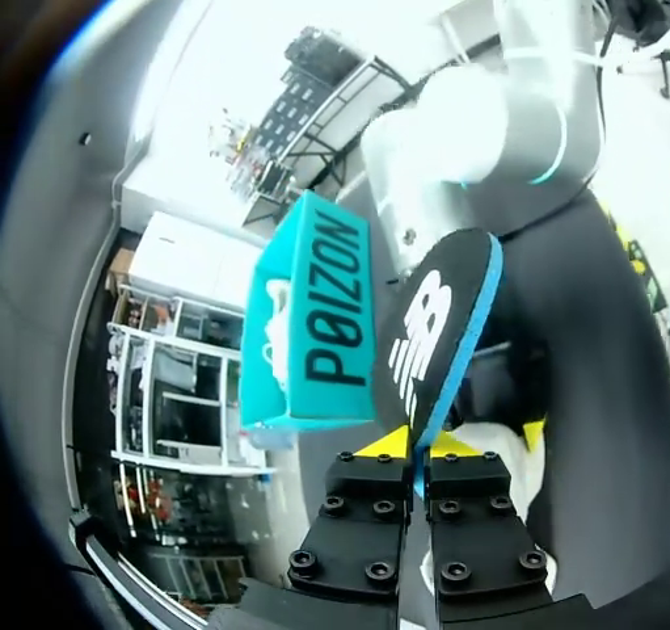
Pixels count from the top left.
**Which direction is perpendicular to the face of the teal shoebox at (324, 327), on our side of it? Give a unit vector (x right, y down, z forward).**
[0.54, -0.36, -0.77]

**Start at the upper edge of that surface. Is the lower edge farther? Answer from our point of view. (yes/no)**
No.

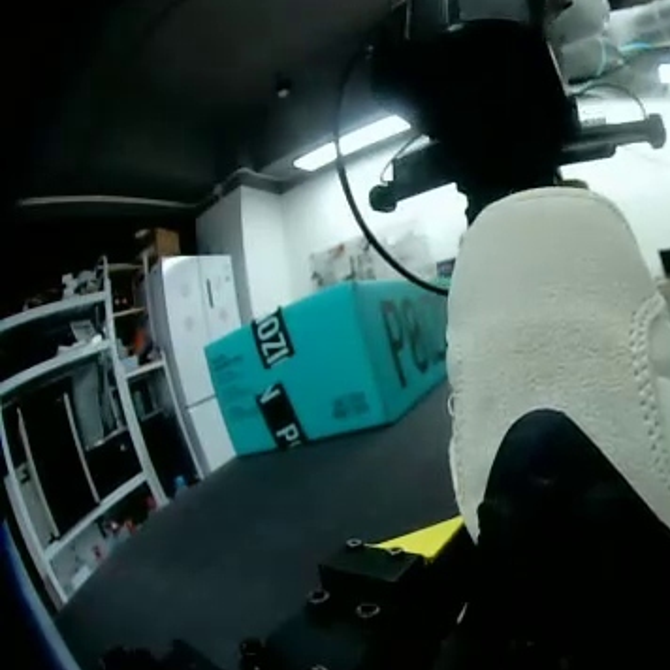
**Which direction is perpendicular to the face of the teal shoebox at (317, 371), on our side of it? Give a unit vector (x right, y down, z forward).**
[-0.51, 0.18, -0.84]

